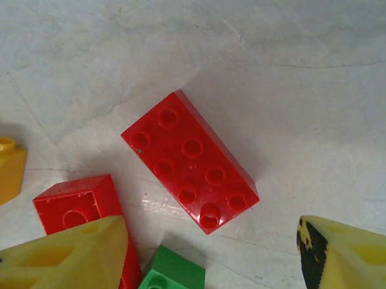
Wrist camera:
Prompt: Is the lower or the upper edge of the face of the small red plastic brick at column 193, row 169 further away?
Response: lower

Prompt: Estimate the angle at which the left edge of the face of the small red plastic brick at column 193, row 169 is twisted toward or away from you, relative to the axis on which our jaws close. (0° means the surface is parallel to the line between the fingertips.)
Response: toward by 2°

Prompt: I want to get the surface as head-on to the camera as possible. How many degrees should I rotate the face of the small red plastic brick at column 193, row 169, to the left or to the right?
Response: turn it right by 1°

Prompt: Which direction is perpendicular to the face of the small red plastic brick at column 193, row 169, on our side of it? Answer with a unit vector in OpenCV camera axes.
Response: x=-0.02, y=0.23, z=-0.97

